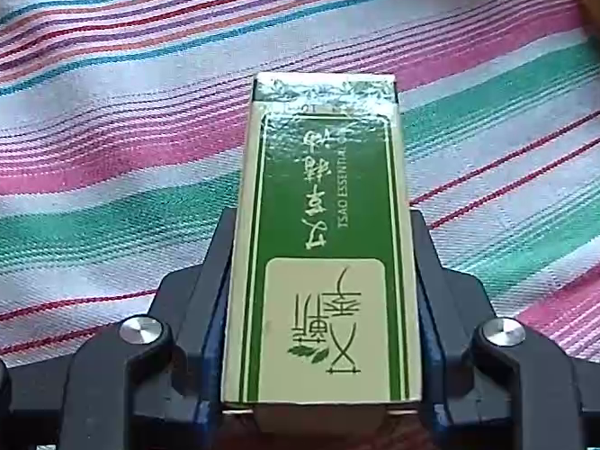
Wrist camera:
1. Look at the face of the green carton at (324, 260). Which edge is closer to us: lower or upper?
The lower edge.
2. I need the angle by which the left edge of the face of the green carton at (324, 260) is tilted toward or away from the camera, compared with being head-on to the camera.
0°.
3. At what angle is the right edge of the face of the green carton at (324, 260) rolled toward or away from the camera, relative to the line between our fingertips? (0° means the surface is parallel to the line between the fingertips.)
1° toward the camera.
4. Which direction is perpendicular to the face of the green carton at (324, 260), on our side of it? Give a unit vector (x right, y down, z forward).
(-0.04, -0.48, -0.88)
